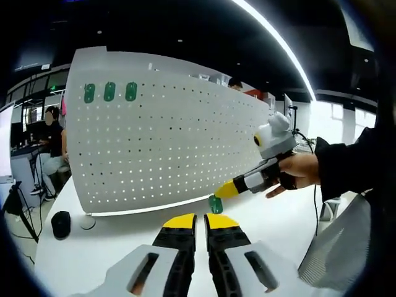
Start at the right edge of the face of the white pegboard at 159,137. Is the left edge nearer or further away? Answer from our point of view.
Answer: nearer
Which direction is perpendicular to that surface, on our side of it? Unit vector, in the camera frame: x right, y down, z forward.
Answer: x=0.50, y=0.21, z=-0.84
